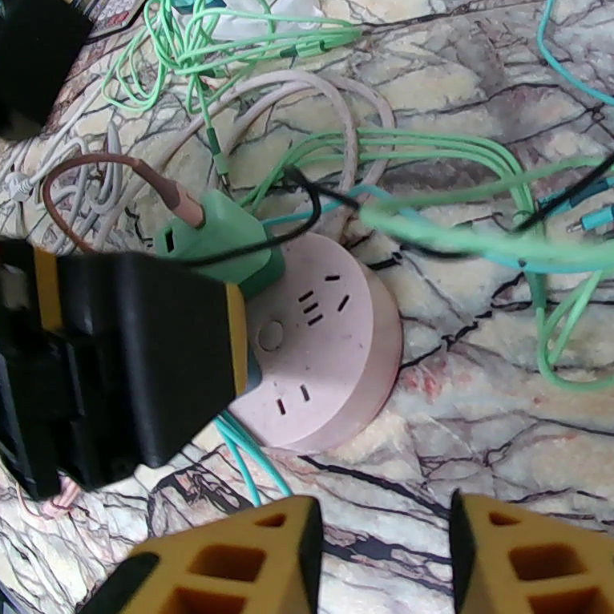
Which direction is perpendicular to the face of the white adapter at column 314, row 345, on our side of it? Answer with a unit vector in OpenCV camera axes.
[-0.49, -0.29, -0.82]
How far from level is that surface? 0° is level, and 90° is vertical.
4 deg
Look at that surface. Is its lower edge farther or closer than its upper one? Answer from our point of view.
closer
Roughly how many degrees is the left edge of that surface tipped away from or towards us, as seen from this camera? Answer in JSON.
{"direction": "away", "degrees": 30}
